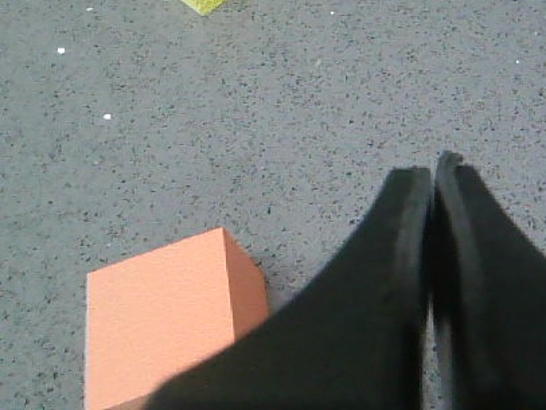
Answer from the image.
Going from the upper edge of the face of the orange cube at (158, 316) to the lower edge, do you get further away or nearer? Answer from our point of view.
Nearer.
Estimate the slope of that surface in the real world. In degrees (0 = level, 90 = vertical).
1°.
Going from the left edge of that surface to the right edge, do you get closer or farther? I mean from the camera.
Closer.
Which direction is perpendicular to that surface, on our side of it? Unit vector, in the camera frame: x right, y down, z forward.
[-0.29, -0.45, -0.84]
